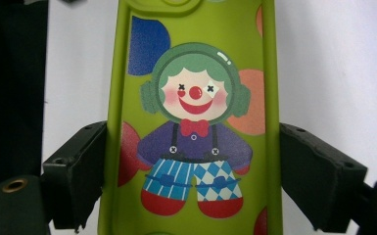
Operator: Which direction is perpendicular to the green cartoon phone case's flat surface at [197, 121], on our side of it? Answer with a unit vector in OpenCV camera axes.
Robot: (0.07, -0.17, -0.98)
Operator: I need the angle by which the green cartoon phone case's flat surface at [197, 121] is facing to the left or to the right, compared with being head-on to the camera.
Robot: 7 deg to the right
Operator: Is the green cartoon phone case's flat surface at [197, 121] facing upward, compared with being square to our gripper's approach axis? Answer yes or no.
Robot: Yes
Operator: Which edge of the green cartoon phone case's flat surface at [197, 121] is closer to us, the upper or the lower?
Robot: The lower edge
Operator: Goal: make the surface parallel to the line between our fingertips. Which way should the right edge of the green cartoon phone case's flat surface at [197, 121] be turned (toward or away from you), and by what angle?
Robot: Turn it 1 deg away from me
